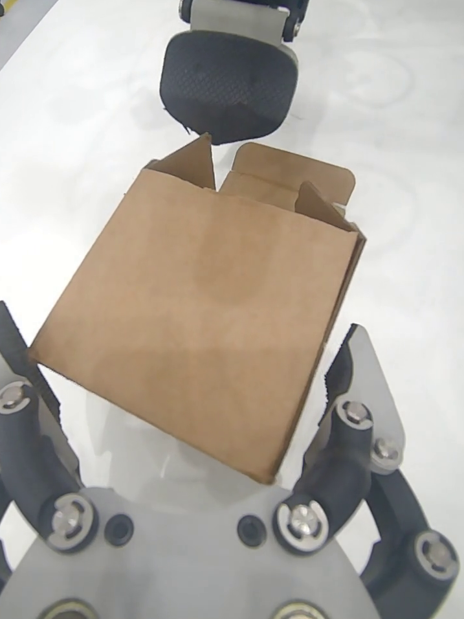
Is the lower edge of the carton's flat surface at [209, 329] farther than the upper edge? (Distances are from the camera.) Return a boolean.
false
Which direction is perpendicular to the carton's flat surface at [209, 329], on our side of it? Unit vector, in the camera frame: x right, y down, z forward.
(0.08, -0.23, -0.97)
